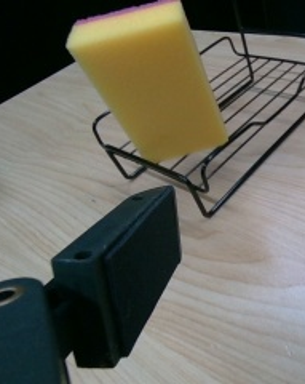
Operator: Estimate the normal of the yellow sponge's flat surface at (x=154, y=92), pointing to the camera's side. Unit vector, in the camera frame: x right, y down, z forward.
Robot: (0.01, 0.77, -0.64)
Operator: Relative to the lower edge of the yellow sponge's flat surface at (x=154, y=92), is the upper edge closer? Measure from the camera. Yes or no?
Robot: yes
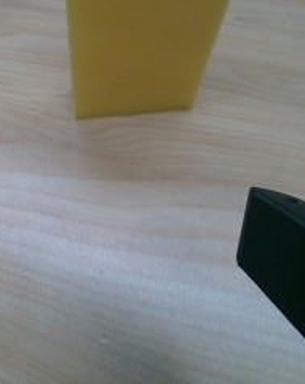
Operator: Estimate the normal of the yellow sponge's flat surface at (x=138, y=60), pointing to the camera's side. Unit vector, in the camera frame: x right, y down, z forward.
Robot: (0.17, 0.88, -0.44)
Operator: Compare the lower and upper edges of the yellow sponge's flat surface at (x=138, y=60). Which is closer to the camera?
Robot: the upper edge
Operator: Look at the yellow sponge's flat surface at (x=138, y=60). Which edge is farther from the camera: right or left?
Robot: the right edge
